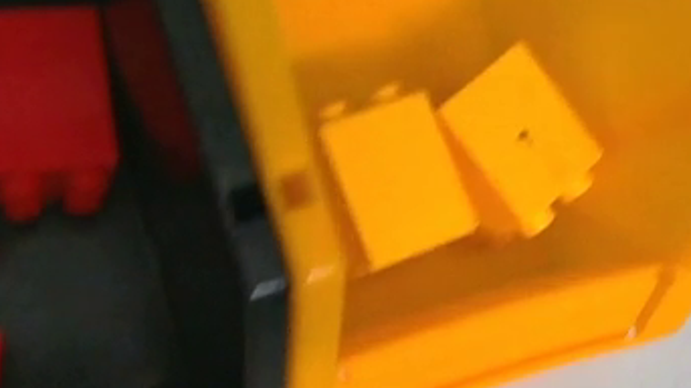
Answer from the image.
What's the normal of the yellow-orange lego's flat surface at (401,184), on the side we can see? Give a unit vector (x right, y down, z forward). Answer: x=0.37, y=-0.25, z=-0.89
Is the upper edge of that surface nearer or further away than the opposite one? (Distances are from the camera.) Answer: Further away
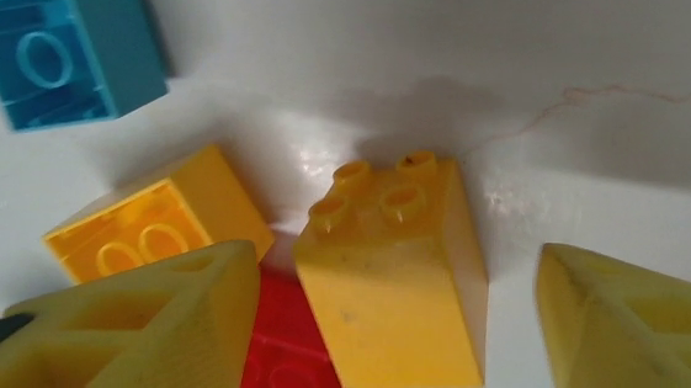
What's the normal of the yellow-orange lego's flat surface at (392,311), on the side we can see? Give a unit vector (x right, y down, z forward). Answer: x=-0.29, y=0.51, z=-0.81
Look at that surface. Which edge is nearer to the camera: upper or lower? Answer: Upper
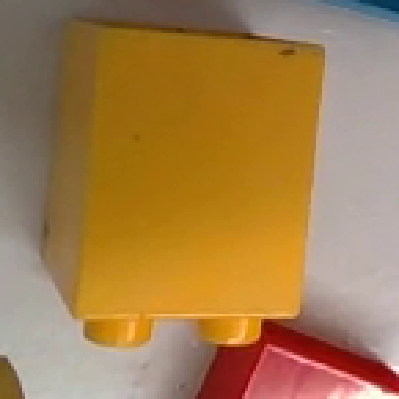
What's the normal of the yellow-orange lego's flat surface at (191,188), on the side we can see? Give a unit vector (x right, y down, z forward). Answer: x=0.25, y=0.20, z=-0.95
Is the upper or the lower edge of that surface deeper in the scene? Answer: Lower
